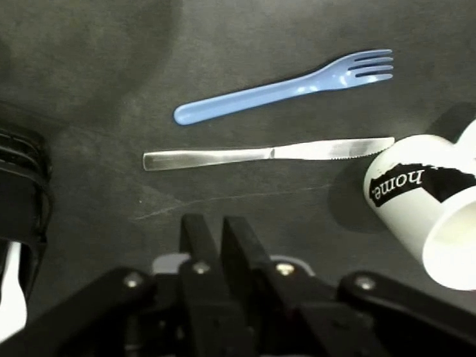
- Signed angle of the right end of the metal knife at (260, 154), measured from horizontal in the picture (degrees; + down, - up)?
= -4
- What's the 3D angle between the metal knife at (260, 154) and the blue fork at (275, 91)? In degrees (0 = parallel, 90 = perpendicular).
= 12 degrees
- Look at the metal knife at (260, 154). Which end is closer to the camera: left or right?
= Left
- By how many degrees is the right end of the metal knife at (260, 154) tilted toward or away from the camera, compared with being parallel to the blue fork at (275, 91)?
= Away by 6 degrees
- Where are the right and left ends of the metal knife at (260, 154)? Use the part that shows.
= (394, 145) and (143, 162)
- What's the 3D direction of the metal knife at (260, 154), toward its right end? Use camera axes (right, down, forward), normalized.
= x=0.98, y=-0.06, z=0.17
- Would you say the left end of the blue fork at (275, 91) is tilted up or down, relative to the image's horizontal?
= Down
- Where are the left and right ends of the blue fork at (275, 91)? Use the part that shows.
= (174, 118) and (393, 60)
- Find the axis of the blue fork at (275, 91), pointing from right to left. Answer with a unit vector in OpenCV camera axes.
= x=-0.97, y=0.24, z=-0.06
